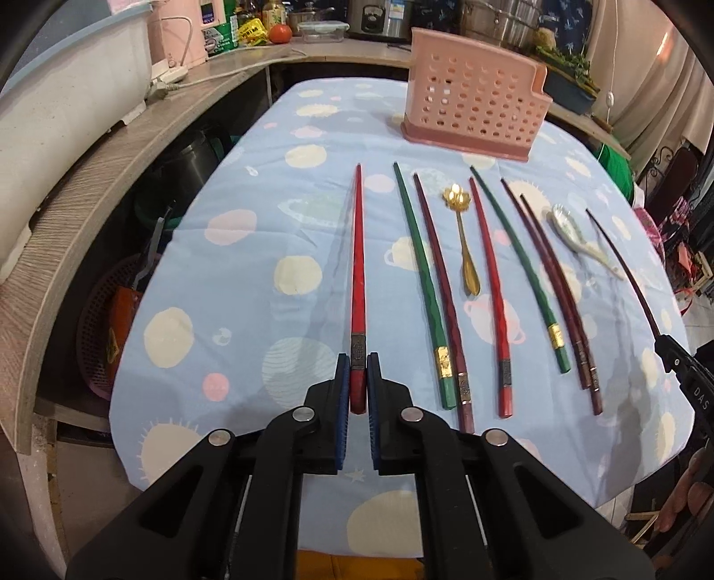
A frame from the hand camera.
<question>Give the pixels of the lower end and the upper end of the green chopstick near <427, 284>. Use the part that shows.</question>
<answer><450, 409> and <394, 162></answer>
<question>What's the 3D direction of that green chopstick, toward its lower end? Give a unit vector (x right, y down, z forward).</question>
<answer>[0.07, 0.86, -0.51]</answer>
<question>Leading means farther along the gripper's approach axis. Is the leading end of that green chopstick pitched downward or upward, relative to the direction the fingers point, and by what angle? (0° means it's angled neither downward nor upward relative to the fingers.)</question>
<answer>Up by 44 deg.</answer>
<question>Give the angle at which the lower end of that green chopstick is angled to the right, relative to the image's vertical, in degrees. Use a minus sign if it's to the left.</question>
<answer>13</answer>
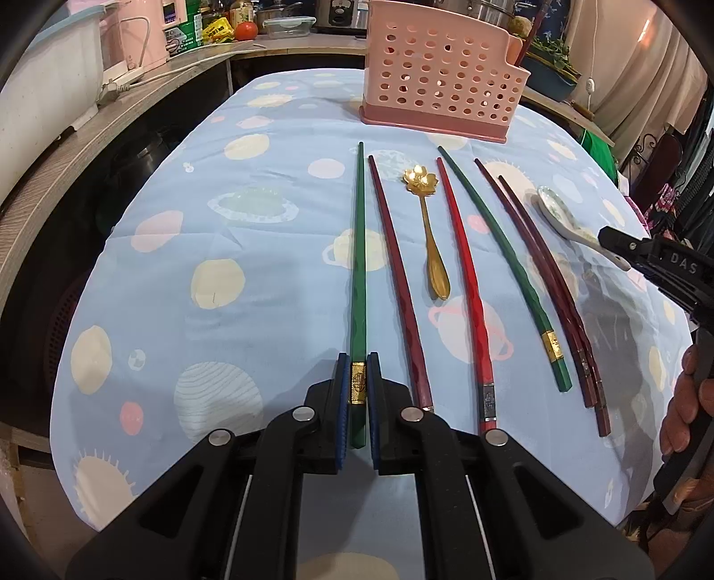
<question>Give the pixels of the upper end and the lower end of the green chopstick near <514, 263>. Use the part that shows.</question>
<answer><438, 147> and <567, 391></answer>
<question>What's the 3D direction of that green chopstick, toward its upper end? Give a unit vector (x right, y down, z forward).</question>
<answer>[-0.18, -0.85, 0.50]</answer>
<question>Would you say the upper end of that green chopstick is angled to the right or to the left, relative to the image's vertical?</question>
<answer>Left.</answer>
